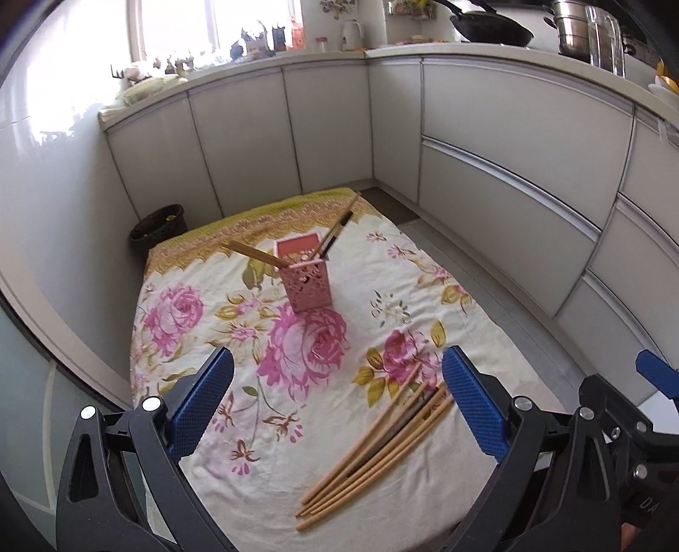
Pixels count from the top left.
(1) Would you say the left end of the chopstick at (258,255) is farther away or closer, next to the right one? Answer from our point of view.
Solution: Closer
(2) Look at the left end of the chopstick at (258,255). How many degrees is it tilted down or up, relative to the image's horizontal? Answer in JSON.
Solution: {"direction": "up", "degrees": 21}
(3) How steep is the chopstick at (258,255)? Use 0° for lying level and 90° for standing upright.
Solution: 51°
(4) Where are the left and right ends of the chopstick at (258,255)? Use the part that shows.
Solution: (227,243) and (289,266)
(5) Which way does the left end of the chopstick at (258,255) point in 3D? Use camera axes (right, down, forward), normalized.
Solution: x=-0.37, y=-0.17, z=-0.91
